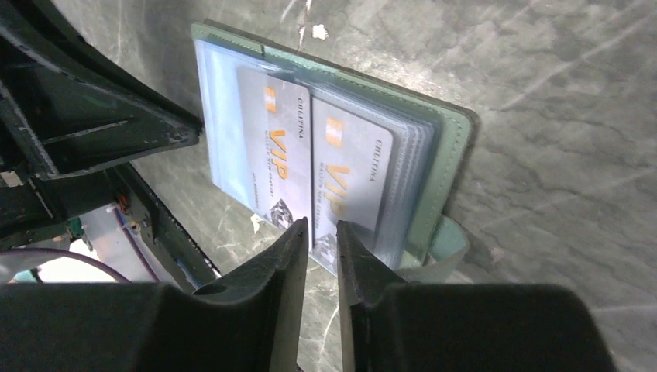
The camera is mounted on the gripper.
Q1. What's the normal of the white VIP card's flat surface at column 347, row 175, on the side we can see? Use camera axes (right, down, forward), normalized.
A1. [-0.65, 0.38, -0.66]

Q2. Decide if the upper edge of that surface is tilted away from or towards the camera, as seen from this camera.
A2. Towards.

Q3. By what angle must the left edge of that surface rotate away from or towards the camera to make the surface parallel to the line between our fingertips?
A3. Turn it 39° towards the camera.

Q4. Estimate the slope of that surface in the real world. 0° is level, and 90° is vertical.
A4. 0°.

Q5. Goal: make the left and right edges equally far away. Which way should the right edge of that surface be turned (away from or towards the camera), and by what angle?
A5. Turn it 41° away from the camera.

